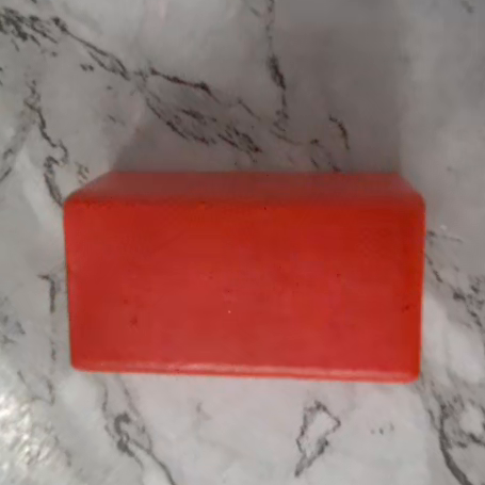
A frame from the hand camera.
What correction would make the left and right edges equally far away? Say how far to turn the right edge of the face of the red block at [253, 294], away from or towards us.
Turn it 3° away from us
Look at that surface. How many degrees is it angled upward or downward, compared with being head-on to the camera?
18° downward
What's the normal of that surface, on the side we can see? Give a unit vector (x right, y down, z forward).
(-0.07, 0.25, -0.97)
